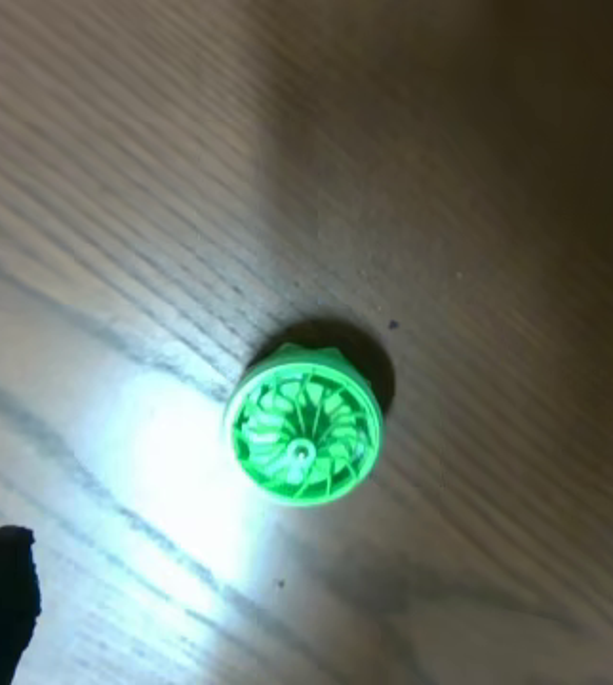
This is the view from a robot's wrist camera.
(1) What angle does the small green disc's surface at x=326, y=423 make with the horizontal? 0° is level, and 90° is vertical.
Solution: 2°
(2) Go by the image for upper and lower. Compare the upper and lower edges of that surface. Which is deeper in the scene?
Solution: Lower
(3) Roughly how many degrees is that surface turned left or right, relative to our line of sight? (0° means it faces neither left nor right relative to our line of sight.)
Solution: 3° right
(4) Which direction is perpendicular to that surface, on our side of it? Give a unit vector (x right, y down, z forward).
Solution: [0.02, 0.24, -0.97]
